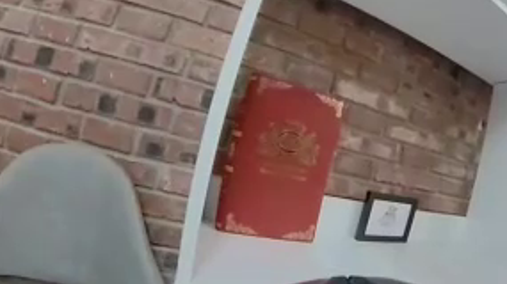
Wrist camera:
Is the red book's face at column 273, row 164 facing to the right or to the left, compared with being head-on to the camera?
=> to the right
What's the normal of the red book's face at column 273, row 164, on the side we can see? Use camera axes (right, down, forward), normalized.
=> (0.09, 0.03, -1.00)
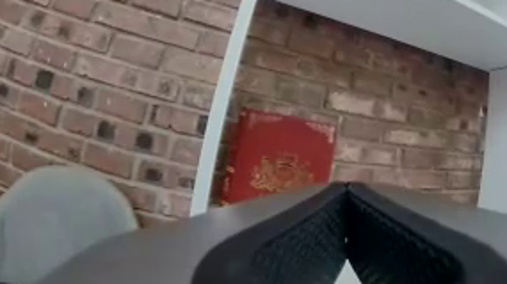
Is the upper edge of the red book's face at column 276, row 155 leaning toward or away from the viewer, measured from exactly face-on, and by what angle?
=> 11° toward the viewer
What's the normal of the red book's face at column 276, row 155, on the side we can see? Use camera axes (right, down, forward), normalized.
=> (0.06, 0.14, -0.99)
